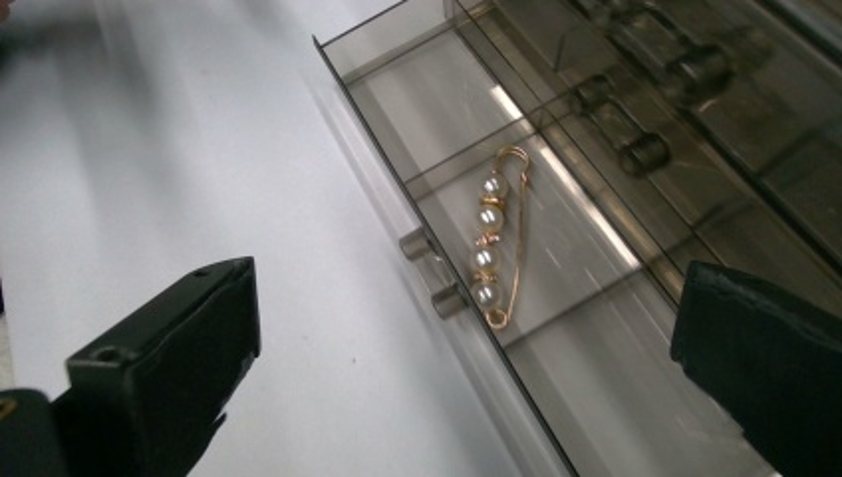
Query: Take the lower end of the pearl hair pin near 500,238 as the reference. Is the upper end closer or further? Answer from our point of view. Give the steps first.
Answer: Ends: upper 508,145; lower 491,330
Axis, lower to upper (right, down, forward): x=0.15, y=-0.93, z=0.33
Result: further
